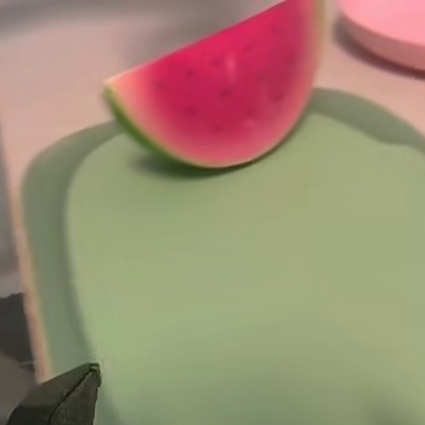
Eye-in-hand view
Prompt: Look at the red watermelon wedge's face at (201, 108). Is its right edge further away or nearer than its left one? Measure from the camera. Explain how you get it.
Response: Normal (right, down, forward): [0.49, 0.20, -0.85]
Result: Further away

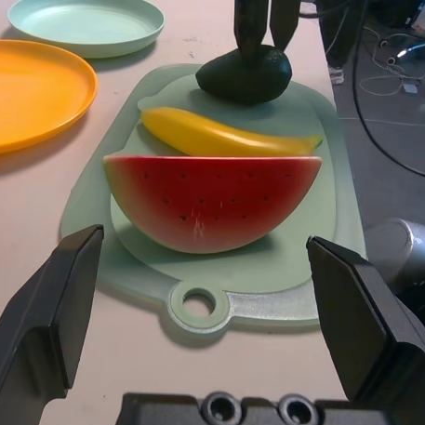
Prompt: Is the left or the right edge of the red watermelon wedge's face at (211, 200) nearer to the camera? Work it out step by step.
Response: Normal (right, down, forward): [0.27, 0.40, -0.88]
Result: Left

